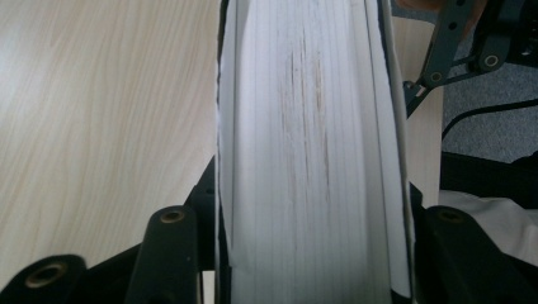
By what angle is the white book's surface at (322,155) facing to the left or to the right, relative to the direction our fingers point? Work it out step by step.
Normal (right, down, forward): [-0.02, -0.13, -0.99]
Fingers: [0.00, -0.30, 0.95]
Result: 1 deg left
